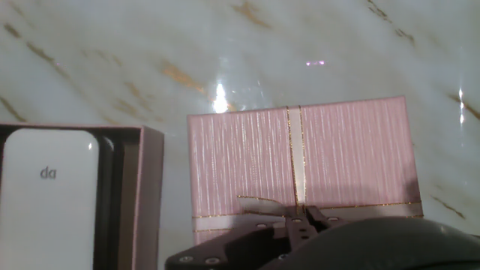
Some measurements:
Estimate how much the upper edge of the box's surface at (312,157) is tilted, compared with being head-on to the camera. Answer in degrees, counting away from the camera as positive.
3

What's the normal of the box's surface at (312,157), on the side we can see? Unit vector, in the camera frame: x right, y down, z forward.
(-0.06, -0.12, -0.99)

